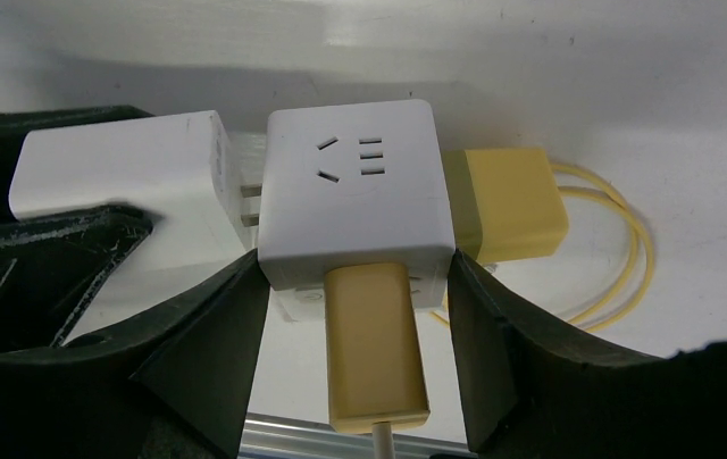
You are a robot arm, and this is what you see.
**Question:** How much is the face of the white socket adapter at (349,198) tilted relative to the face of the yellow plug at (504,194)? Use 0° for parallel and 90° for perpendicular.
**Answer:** 6 degrees

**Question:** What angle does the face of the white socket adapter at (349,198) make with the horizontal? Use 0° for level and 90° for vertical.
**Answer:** 69 degrees

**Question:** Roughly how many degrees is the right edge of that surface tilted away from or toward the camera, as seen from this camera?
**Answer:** toward the camera by 6 degrees

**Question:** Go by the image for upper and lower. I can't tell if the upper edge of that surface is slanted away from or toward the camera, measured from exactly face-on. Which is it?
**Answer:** away from the camera

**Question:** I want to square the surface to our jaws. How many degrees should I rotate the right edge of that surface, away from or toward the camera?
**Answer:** turn it away from the camera by 2 degrees

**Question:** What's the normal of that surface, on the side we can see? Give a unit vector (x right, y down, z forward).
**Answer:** (-0.06, -0.48, -0.88)

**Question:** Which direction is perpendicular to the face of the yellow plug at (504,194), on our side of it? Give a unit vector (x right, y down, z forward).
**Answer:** (0.02, -0.41, -0.91)

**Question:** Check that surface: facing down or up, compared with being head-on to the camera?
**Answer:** up

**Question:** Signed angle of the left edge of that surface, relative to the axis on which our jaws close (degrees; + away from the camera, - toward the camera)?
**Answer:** -3

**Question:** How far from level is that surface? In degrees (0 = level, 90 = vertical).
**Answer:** 65 degrees

